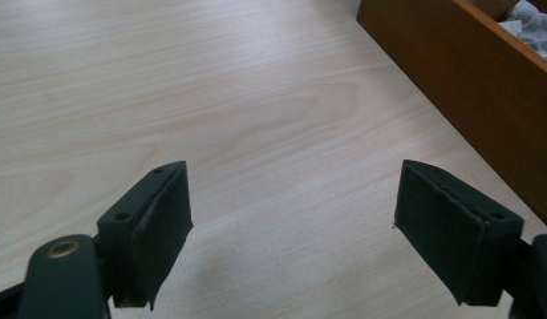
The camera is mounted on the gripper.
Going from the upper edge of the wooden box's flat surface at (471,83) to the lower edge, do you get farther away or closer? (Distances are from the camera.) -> farther away
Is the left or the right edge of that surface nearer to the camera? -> right
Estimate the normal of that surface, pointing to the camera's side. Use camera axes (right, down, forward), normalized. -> [-0.92, 0.31, -0.23]
